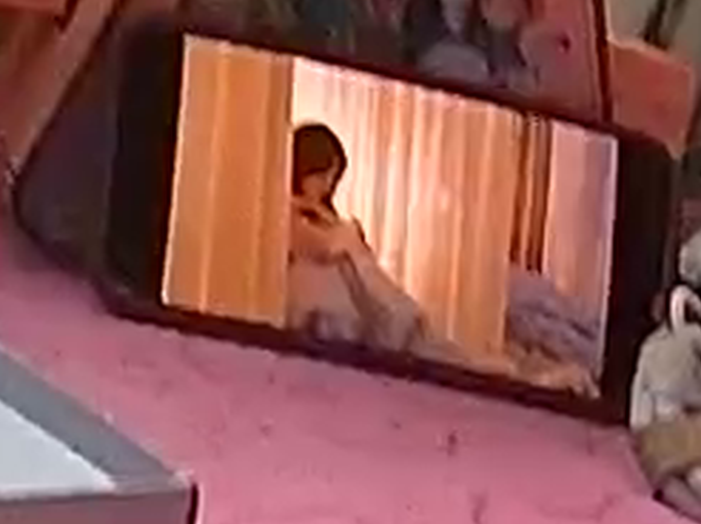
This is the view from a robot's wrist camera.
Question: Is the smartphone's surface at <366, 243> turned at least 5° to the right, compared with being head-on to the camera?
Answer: yes

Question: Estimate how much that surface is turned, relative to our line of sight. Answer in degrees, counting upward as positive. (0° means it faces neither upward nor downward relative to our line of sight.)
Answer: 11

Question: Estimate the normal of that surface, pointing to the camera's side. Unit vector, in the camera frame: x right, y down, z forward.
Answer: (0.31, -0.17, -0.94)

